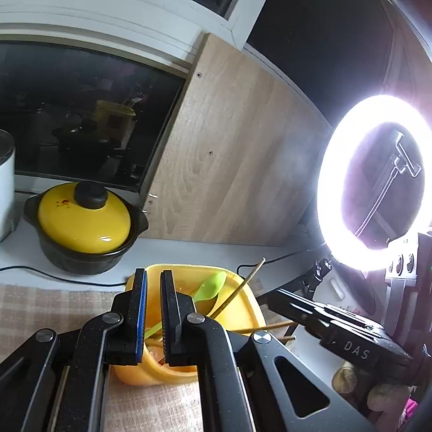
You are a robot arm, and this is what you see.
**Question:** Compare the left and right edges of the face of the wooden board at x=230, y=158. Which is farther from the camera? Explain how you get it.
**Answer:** Normal (right, down, forward): (0.49, 0.56, -0.67)
Result: Right

